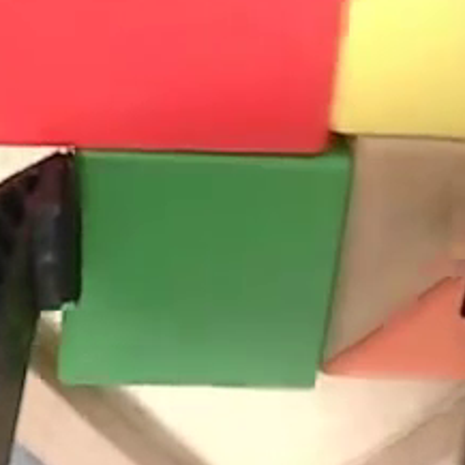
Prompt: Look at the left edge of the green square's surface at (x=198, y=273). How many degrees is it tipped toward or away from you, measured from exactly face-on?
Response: 8° toward me

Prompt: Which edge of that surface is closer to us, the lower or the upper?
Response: the upper edge

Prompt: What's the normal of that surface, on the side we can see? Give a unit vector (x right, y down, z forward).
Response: [0.14, 0.49, -0.86]

